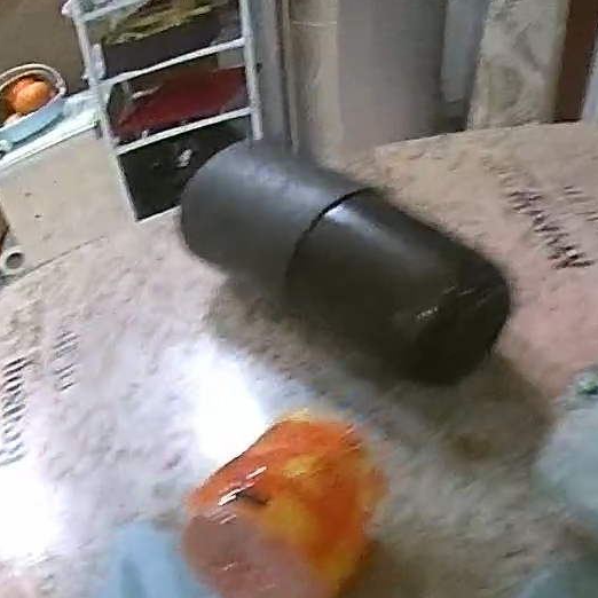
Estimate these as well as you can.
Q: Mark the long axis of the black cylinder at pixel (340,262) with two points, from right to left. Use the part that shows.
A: (491,349) and (184,190)
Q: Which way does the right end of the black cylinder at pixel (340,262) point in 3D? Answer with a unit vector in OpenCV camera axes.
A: x=0.71, y=0.44, z=-0.54
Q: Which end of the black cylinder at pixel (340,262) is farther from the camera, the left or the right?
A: left
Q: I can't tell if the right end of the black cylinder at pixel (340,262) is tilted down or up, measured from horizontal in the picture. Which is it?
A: down
